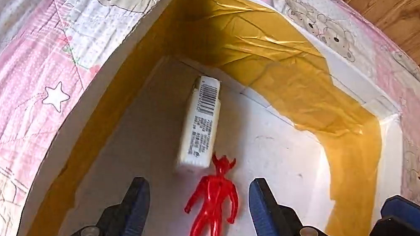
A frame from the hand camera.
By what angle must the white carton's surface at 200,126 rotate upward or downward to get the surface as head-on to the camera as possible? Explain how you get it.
Normal (right, down, forward): [0.30, -0.34, -0.89]
Result: Turn it 19 degrees down.
